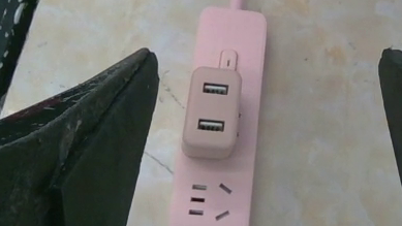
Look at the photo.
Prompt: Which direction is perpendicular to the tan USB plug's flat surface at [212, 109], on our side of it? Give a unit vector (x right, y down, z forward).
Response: x=-0.02, y=-0.19, z=-0.98

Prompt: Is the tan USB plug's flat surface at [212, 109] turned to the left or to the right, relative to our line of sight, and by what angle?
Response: 0 degrees

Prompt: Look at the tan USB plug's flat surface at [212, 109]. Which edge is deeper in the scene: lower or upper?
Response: Upper

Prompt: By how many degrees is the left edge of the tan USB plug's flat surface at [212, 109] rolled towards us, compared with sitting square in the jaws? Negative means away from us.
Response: 8

